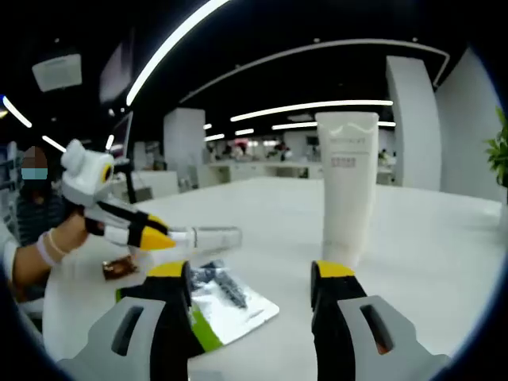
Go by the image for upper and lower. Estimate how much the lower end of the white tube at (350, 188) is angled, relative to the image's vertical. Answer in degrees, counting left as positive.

3

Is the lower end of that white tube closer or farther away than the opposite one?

Farther away

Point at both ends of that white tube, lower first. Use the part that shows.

(340, 265) and (346, 111)

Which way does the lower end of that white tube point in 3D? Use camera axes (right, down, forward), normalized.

x=0.03, y=0.99, z=0.14

